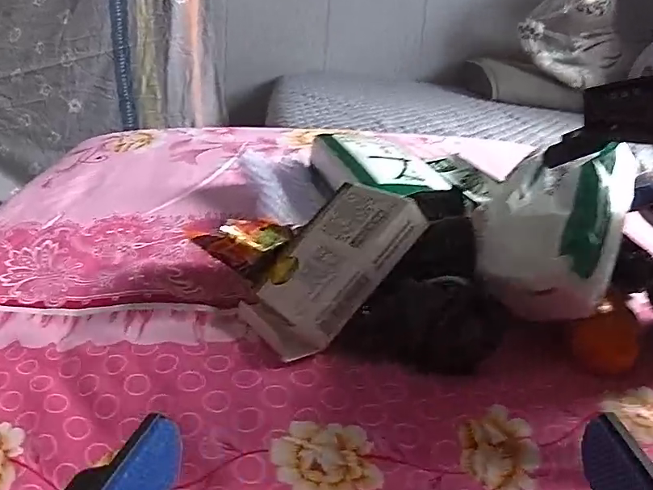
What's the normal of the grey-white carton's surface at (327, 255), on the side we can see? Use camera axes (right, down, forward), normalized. x=-0.53, y=-0.63, z=-0.57
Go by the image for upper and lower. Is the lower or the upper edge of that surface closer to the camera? The lower edge
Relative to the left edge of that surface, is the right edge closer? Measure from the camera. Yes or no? Yes
